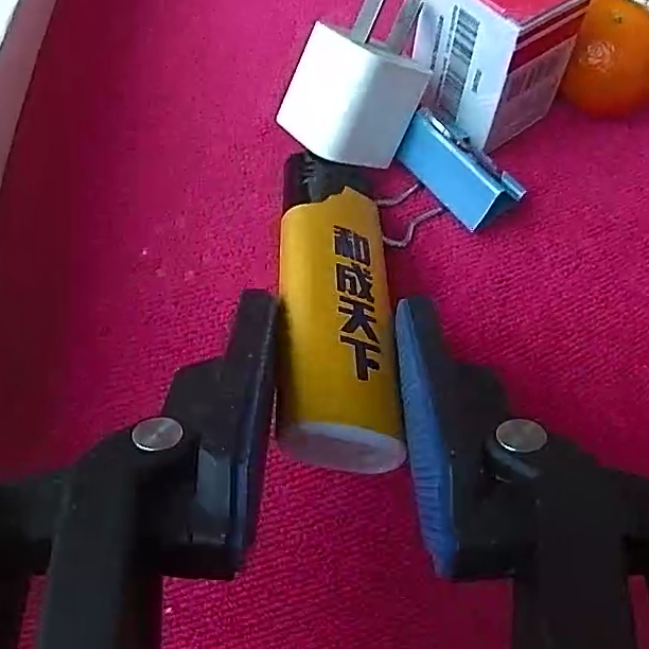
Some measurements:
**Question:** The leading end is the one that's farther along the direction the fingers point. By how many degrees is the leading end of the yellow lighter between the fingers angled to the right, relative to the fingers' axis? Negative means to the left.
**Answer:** -3

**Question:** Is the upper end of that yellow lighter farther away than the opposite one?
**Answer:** yes

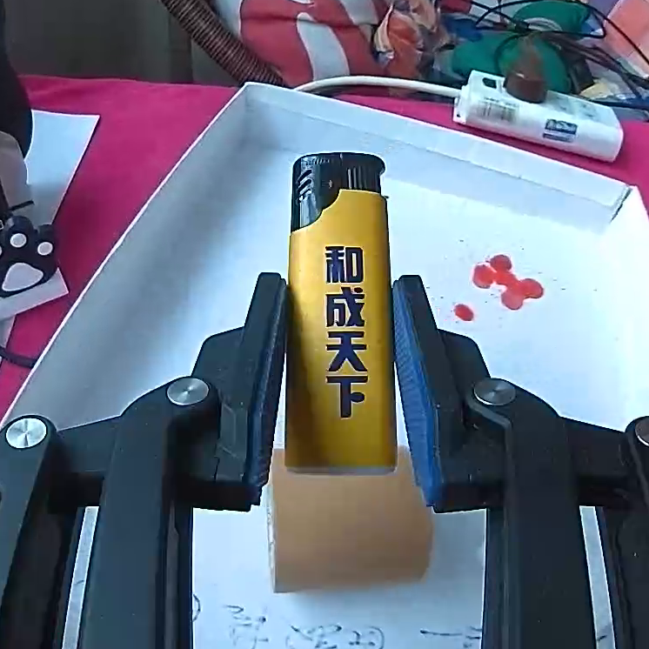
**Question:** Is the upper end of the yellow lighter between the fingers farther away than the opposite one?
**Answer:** yes

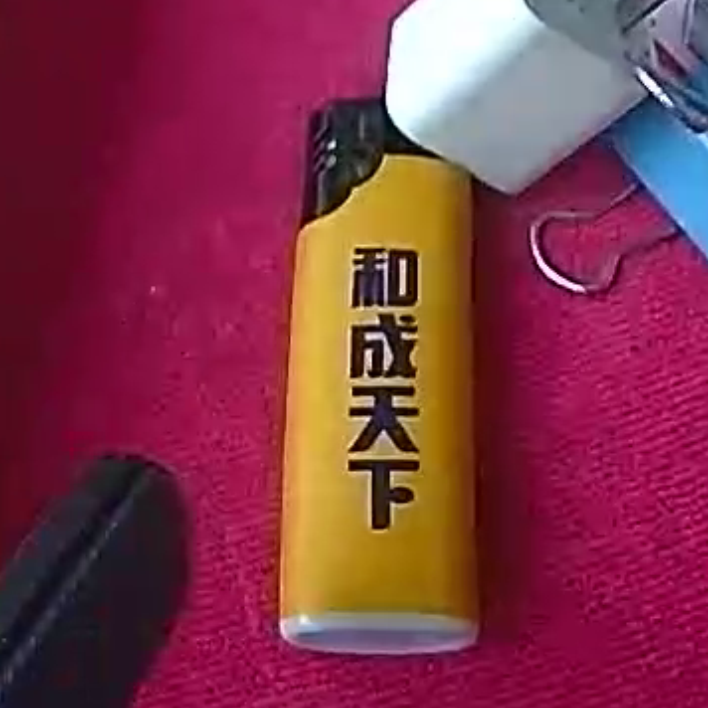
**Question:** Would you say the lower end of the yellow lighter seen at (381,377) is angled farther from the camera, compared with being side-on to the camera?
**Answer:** no

